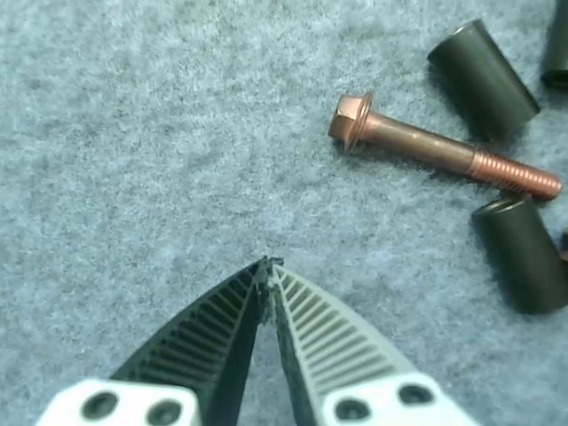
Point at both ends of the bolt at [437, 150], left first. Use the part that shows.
[333, 114] and [559, 192]

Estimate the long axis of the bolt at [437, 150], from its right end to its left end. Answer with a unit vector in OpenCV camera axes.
[-0.94, -0.33, 0.03]

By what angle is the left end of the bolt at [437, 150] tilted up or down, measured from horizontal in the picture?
19° up

